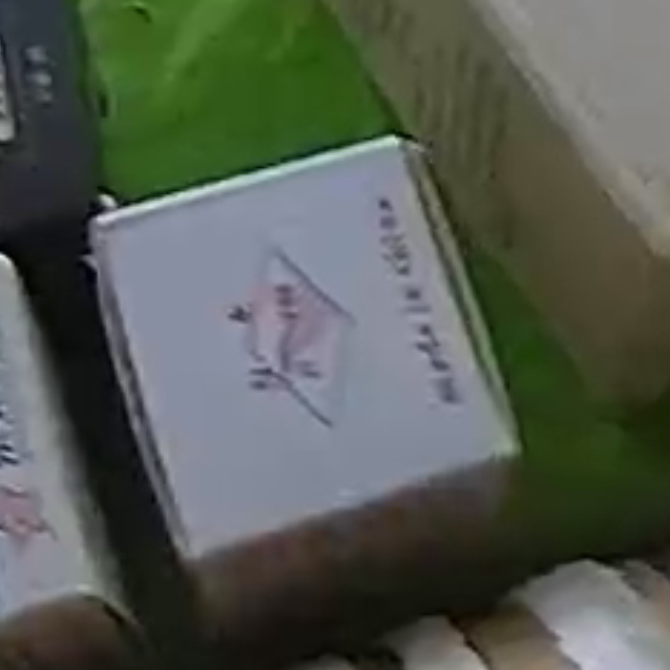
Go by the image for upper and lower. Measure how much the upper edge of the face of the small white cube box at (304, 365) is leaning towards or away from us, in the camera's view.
21° away
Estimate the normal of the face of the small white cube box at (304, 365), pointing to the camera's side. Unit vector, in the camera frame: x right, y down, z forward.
x=-0.03, y=-0.37, z=-0.93
